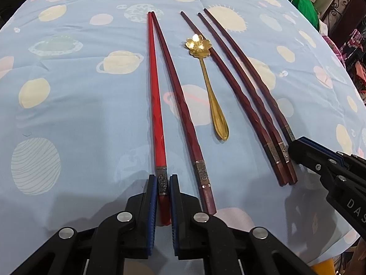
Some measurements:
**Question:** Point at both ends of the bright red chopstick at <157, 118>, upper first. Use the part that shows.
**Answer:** <149, 12> and <165, 225>

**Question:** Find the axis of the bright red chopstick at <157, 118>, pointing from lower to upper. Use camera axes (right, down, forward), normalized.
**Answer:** (-0.12, -0.92, 0.38)

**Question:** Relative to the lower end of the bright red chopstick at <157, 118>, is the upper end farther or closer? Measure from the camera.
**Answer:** Farther

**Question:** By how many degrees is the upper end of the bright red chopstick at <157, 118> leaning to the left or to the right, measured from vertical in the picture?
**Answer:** 4° to the left

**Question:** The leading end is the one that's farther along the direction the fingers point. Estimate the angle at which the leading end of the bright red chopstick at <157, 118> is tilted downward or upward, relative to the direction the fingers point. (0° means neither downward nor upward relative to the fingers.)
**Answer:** 50° upward

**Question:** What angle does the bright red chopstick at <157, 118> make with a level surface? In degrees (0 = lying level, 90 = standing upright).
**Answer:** 0°

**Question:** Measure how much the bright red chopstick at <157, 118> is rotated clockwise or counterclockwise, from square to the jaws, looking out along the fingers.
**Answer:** 6° counterclockwise

